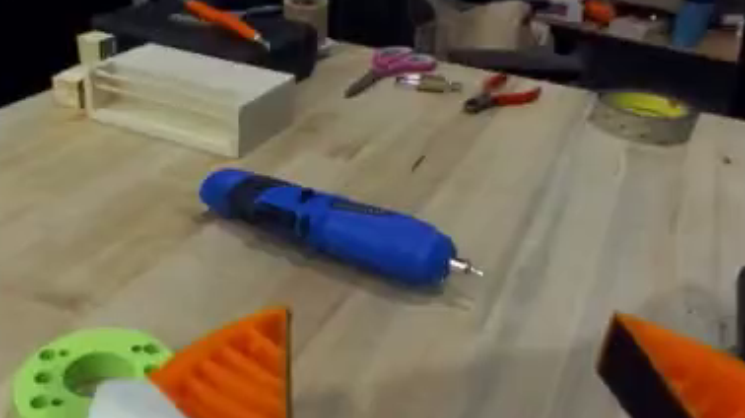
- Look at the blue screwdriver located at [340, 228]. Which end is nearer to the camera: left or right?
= right
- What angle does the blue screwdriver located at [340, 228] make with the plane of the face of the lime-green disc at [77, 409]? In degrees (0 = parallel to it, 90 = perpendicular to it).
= 1 degree
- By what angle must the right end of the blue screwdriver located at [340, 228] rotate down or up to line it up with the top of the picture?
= turn it up by 19 degrees
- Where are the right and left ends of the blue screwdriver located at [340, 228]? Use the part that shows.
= [481, 276] and [202, 182]
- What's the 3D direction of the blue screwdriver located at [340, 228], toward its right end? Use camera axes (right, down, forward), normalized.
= x=0.89, y=0.29, z=-0.36
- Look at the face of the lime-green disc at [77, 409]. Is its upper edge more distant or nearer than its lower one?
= more distant
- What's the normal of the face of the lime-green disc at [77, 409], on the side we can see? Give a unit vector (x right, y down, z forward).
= x=0.12, y=-0.88, z=-0.46
